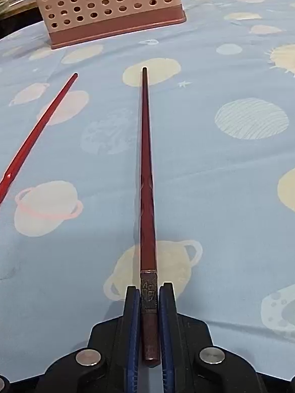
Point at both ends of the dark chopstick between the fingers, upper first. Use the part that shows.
(144, 67) and (150, 366)

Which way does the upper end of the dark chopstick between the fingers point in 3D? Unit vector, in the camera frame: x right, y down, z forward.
x=-0.02, y=-0.71, z=0.70

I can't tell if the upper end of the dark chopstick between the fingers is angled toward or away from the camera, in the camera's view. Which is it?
Away.

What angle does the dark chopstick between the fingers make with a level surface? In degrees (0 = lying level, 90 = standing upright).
3 degrees.

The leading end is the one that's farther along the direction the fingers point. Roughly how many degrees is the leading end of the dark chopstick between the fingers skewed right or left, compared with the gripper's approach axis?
2 degrees left.

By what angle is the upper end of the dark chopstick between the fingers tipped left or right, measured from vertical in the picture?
1 degree left.

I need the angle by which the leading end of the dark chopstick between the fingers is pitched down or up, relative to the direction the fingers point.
35 degrees up.

